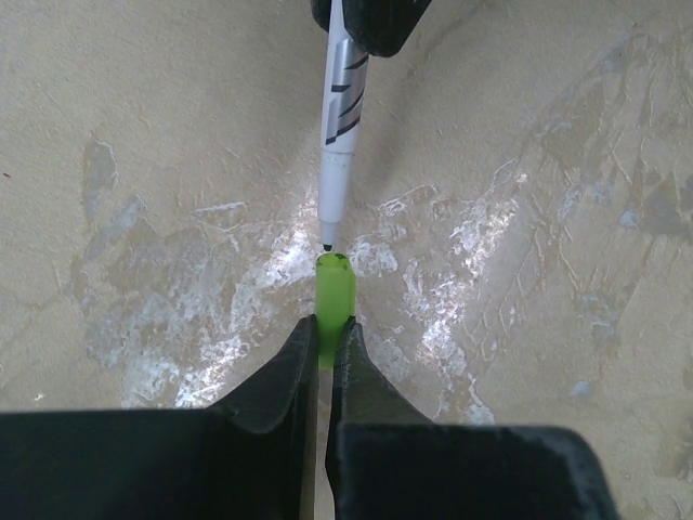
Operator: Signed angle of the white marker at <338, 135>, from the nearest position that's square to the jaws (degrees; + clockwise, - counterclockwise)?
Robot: 6
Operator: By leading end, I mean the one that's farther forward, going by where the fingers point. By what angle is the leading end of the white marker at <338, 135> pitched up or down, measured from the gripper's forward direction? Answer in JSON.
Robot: {"direction": "up", "degrees": 75}
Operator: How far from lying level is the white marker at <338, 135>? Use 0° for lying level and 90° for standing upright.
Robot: 36 degrees
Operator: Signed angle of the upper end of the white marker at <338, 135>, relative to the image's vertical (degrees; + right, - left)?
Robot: 5
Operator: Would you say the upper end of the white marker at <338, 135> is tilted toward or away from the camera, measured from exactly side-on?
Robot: Toward
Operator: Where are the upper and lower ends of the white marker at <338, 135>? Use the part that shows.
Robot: <350, 1> and <327, 250>
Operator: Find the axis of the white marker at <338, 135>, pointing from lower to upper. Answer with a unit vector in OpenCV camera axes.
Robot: (0.10, -0.84, -0.54)
